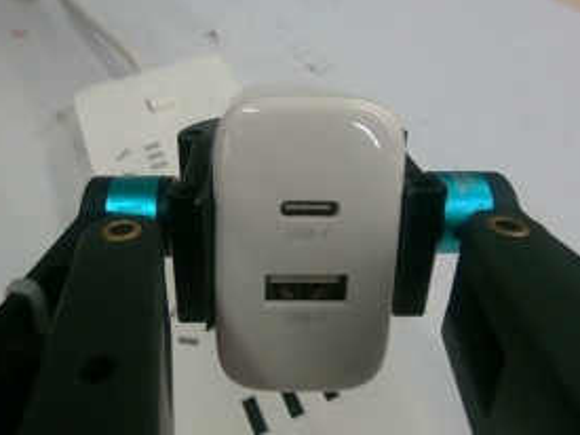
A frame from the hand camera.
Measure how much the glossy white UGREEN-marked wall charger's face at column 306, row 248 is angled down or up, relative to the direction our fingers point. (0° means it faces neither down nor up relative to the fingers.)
Up by 6°

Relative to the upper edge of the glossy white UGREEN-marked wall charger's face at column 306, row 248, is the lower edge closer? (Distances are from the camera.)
No

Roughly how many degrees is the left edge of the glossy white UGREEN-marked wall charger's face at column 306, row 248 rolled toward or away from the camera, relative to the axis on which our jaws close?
Away by 2°

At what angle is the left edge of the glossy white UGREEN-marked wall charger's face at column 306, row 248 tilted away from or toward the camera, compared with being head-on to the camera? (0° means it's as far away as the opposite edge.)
Toward by 5°

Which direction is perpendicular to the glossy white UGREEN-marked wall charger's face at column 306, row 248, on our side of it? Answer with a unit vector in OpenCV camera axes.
[0.05, 0.28, -0.96]

